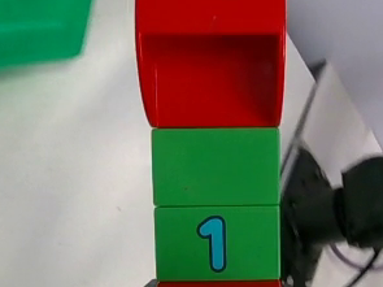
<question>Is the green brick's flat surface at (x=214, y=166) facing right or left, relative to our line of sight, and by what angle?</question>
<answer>left by 3°</answer>
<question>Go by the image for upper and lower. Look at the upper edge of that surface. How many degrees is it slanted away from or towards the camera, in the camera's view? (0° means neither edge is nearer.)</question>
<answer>towards the camera by 5°</answer>
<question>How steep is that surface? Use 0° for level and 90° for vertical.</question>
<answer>57°</answer>
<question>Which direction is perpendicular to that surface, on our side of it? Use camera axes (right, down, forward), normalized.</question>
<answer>(-0.10, 0.03, -0.99)</answer>
